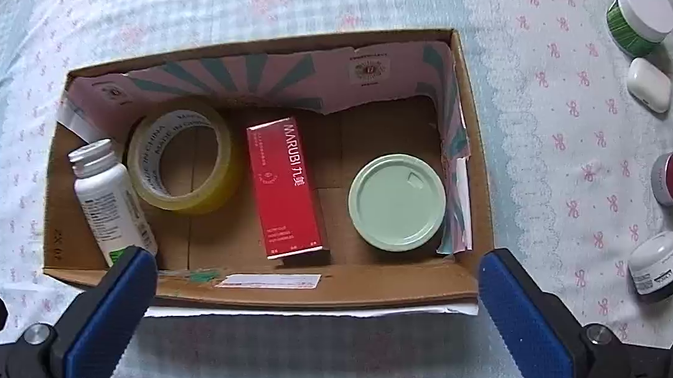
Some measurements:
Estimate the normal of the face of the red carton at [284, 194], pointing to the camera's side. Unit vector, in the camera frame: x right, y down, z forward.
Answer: x=-0.12, y=-0.17, z=-0.98
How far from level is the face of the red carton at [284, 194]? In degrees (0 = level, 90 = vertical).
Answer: 0°
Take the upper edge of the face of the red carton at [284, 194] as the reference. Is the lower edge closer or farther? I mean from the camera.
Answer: closer
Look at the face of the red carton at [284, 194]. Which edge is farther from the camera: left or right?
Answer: the left edge
